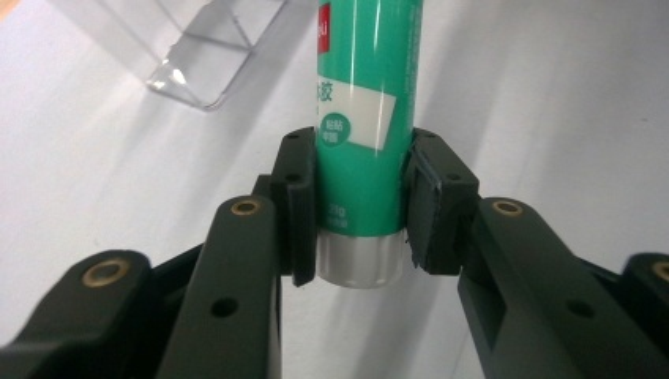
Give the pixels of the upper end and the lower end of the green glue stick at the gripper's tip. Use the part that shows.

<372, 0> and <354, 287>

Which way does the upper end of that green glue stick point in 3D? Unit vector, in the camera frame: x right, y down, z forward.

(0.05, -0.98, -0.18)

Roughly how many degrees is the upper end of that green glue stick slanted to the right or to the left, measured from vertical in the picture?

4 degrees right.

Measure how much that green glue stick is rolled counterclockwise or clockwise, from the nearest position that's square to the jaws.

3 degrees CW.

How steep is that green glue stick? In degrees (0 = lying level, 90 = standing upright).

31 degrees.

